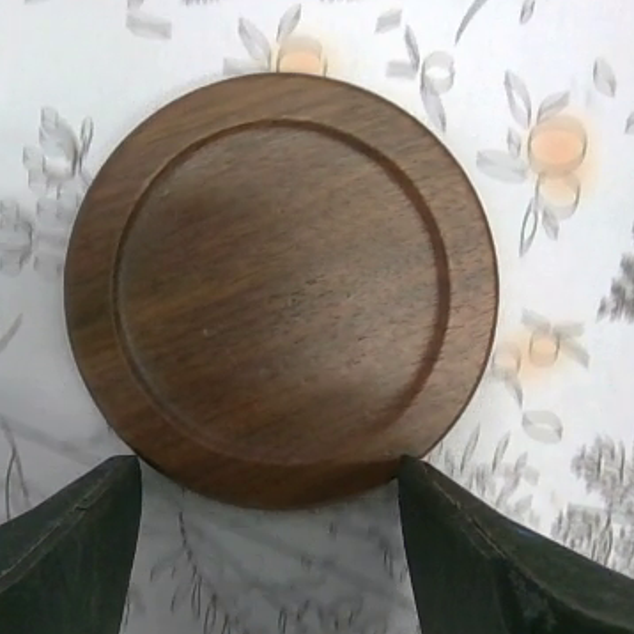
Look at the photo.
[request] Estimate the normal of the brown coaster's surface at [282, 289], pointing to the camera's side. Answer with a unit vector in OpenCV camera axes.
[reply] [0.07, -0.03, -1.00]
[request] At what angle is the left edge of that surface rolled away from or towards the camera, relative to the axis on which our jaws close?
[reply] towards the camera by 1°
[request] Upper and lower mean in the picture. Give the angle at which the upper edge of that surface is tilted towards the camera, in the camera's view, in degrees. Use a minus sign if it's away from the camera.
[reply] -4
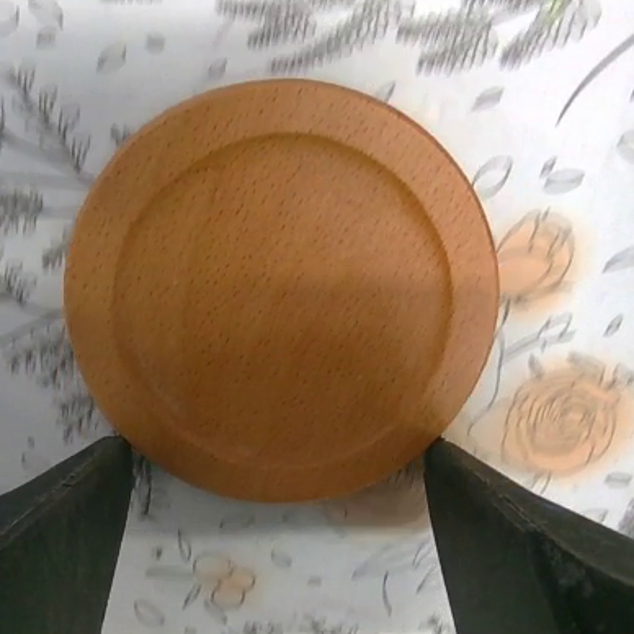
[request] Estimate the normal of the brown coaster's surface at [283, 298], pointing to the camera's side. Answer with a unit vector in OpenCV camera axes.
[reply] [0.05, 0.25, -0.97]
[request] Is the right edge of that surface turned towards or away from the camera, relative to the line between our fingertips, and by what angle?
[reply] 0°
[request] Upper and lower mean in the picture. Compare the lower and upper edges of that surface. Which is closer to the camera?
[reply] the upper edge
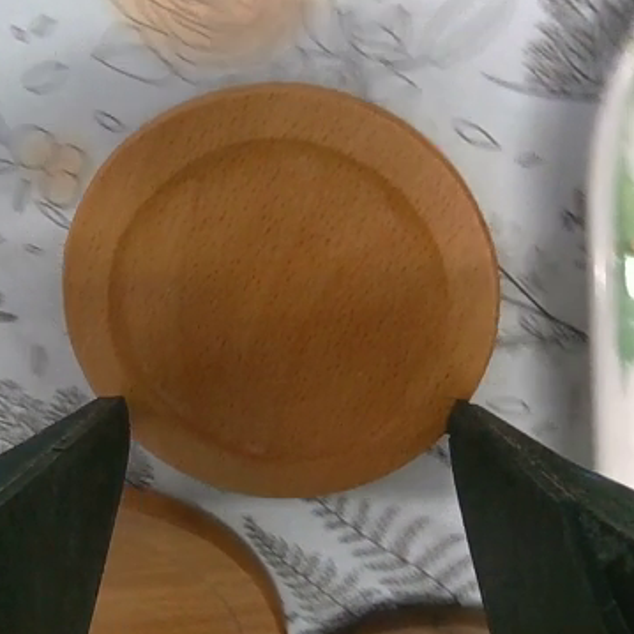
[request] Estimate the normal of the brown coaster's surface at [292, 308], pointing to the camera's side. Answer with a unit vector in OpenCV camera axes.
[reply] [-0.08, 0.34, -0.94]
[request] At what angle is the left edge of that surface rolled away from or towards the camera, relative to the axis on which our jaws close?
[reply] away from the camera by 6°
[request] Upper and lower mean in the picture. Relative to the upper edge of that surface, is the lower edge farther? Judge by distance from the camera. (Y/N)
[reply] Y
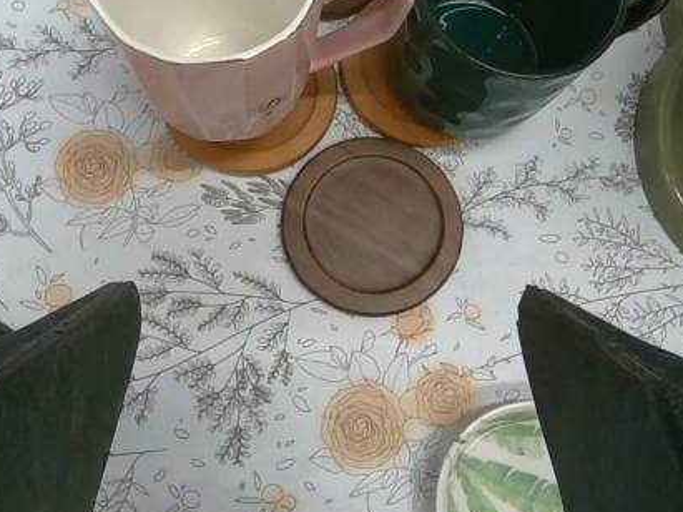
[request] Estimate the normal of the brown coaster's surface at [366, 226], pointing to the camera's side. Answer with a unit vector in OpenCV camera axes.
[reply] [0.07, -0.17, -0.98]
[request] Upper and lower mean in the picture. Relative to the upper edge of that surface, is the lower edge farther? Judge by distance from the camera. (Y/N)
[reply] N
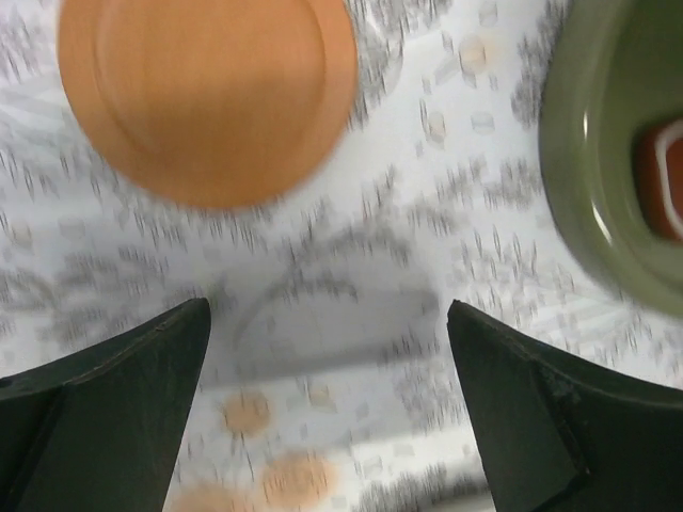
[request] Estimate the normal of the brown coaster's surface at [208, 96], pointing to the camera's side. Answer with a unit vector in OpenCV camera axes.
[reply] [0.10, 0.24, -0.97]
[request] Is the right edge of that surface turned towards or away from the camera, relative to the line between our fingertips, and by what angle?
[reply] away from the camera by 5°
